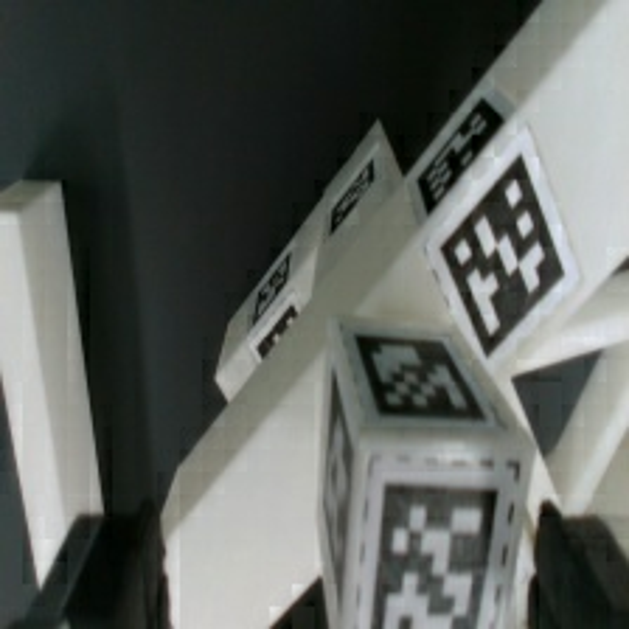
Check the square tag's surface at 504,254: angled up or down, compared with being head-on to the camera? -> Down
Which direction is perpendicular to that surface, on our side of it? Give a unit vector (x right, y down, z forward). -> x=-0.10, y=0.43, z=-0.90
